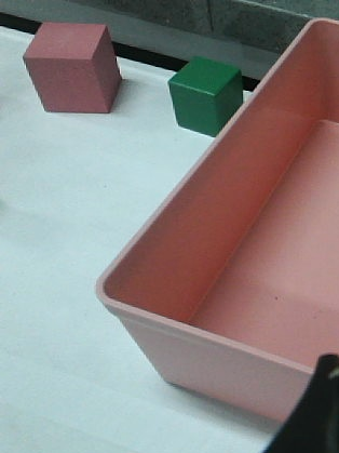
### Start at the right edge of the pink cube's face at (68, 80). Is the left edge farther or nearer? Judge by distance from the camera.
Farther

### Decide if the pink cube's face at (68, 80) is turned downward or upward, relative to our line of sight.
Down

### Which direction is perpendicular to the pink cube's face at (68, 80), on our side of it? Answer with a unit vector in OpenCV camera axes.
[-0.14, 0.76, -0.63]

